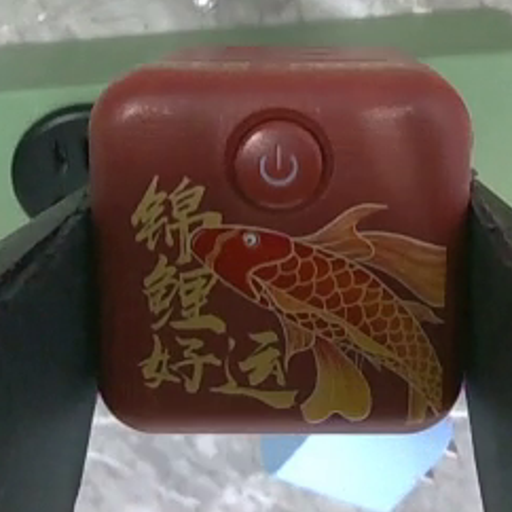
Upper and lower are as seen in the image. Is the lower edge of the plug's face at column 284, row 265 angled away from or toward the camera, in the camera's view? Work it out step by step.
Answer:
Normal (right, down, forward): (-0.03, 0.17, -0.98)
Result: Away.
